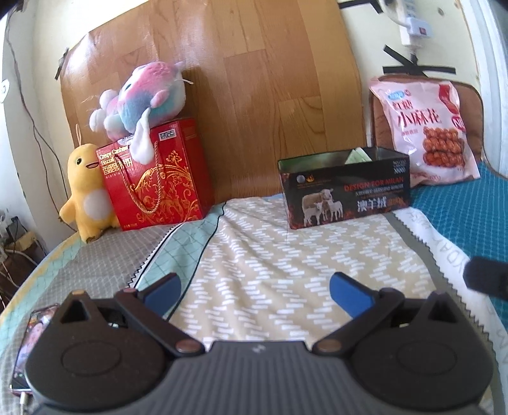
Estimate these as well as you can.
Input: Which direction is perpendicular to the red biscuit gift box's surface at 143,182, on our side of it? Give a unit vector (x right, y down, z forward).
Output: (-0.06, 0.38, -0.92)
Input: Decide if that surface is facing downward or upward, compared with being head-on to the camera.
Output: down
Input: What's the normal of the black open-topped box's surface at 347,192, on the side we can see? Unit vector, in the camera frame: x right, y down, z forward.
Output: (-0.03, 0.35, -0.94)
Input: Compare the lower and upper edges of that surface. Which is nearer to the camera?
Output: upper
